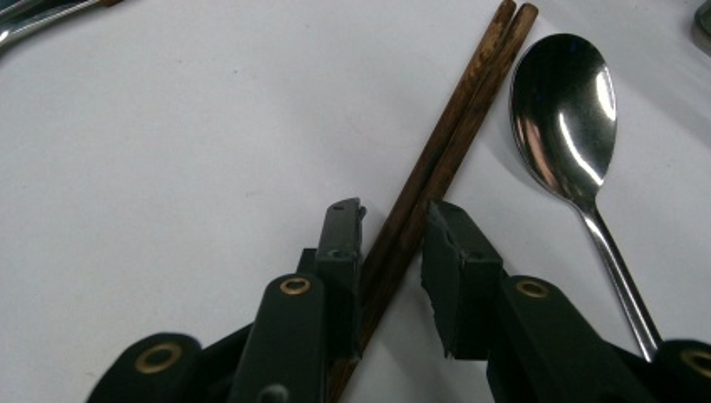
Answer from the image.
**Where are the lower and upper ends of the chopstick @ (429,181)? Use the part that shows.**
(347,338) and (521,1)

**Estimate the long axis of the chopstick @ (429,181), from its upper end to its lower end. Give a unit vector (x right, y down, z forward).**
x=-0.48, y=0.85, z=-0.21

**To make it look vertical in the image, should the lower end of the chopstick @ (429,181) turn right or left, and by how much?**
Turn it right by 27 degrees

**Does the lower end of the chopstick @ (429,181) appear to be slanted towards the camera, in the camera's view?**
Yes

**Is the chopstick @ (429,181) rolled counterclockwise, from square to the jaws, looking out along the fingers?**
No

